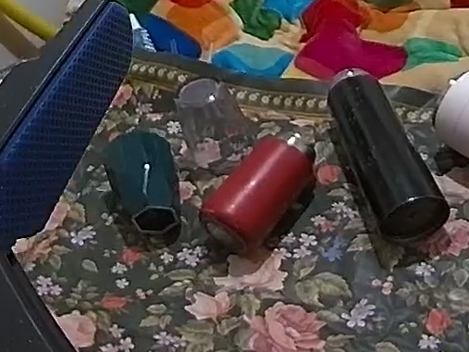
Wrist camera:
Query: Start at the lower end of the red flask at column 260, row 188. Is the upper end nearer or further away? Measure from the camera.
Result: Further away.
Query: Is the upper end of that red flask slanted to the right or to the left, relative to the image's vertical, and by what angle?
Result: 38° to the right.
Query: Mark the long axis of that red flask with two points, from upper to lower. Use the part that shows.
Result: column 303, row 133 and column 217, row 242
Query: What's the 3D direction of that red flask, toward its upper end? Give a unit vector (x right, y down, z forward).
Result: [0.56, -0.69, 0.46]
